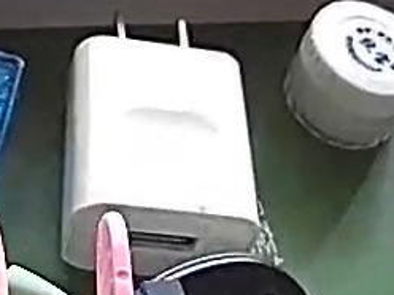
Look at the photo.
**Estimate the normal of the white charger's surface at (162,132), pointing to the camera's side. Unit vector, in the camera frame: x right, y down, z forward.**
(0.28, -0.61, -0.74)

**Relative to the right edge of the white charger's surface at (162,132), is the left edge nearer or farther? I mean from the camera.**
nearer

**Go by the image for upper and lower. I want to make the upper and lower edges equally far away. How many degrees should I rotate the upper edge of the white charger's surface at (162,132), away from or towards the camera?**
turn it towards the camera by 40 degrees

